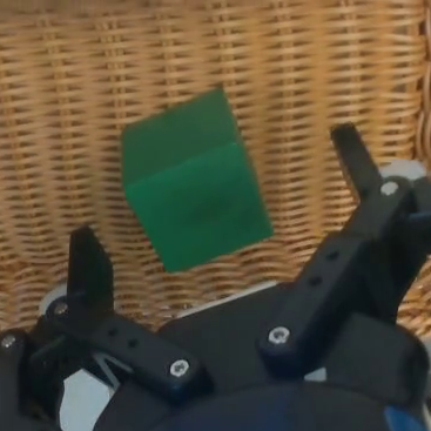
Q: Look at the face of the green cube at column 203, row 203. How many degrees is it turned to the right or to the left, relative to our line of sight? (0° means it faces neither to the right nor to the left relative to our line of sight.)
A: 6 degrees right
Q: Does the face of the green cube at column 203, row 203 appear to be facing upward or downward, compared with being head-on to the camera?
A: down
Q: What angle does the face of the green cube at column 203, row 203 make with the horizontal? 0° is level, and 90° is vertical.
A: 1 degree
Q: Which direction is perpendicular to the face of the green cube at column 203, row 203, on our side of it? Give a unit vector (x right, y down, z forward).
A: (0.10, 0.58, -0.81)
